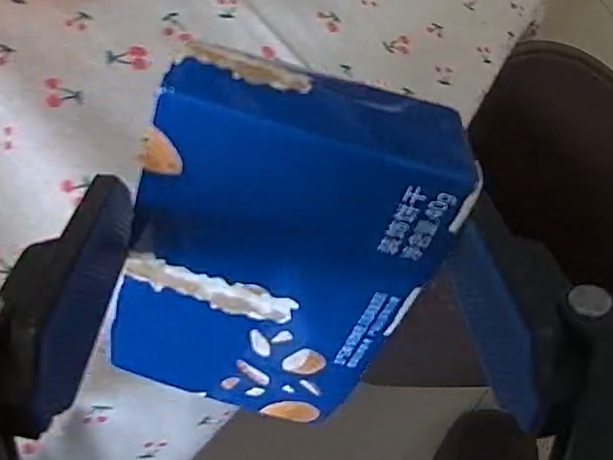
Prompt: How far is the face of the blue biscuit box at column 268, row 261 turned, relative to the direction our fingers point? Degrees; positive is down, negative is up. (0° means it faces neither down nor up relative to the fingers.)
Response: 1

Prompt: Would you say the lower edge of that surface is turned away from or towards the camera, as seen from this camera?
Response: away

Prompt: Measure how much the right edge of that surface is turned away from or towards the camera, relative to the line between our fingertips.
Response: 6 degrees towards

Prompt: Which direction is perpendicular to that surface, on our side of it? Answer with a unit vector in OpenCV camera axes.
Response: (-0.06, 0.57, -0.82)

